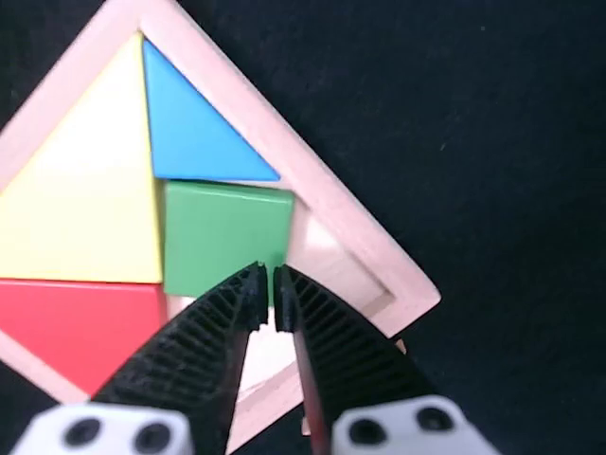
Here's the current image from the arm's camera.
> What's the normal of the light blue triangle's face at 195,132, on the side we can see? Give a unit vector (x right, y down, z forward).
x=0.03, y=0.35, z=-0.93
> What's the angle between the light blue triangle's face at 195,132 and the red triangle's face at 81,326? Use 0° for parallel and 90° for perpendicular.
2 degrees
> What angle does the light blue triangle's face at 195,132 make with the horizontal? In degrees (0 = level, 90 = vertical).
0 degrees
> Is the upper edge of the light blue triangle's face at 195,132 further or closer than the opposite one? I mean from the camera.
Closer
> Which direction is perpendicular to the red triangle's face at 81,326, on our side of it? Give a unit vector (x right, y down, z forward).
x=0.03, y=0.38, z=-0.92
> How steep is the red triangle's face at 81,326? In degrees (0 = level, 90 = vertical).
2 degrees
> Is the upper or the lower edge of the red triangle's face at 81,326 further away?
Lower
